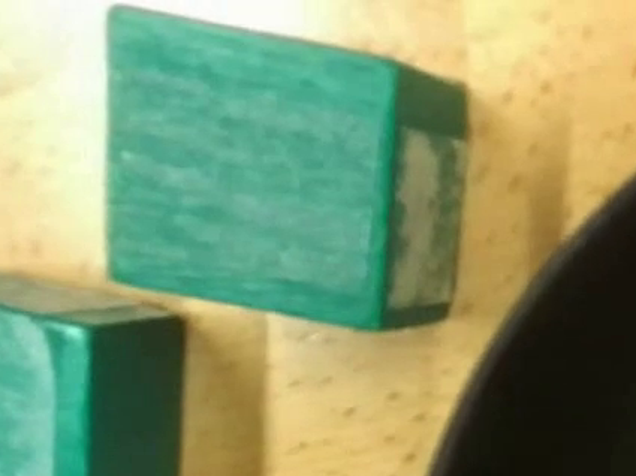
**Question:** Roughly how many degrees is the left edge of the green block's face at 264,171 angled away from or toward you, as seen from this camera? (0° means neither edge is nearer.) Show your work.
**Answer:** Normal (right, down, forward): [-0.44, 0.02, -0.90]
Result: 28° away from me

